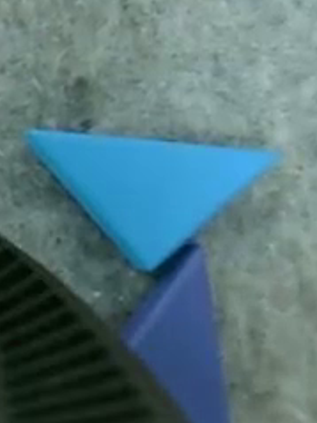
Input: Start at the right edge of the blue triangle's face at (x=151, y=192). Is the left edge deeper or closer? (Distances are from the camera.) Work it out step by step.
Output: Normal (right, down, forward): [0.34, -0.09, -0.94]
Result: closer
